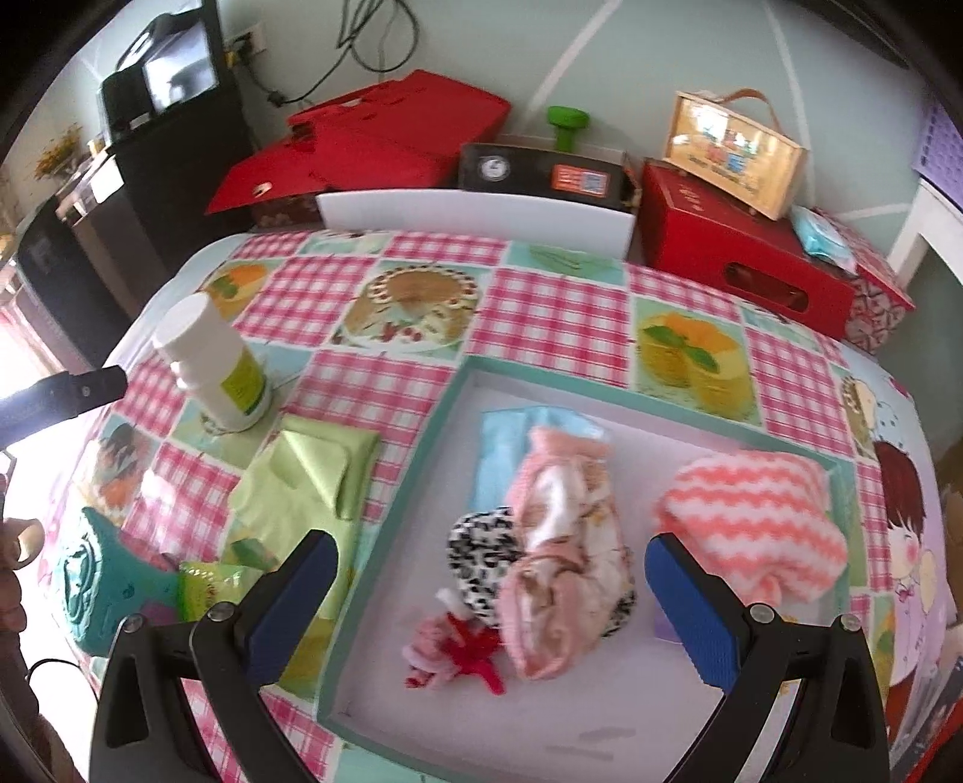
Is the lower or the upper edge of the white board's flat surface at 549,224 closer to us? the upper edge
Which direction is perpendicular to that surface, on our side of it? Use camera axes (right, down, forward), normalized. (-0.26, 0.61, -0.75)
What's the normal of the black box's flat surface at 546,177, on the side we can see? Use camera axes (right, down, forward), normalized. (-0.13, 0.55, -0.82)
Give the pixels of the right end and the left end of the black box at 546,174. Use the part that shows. 634,190 and 457,167
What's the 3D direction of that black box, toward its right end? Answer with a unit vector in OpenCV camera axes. (0.99, 0.12, -0.08)
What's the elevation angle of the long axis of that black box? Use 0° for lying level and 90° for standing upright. 3°
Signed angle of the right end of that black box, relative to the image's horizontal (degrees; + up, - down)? -7
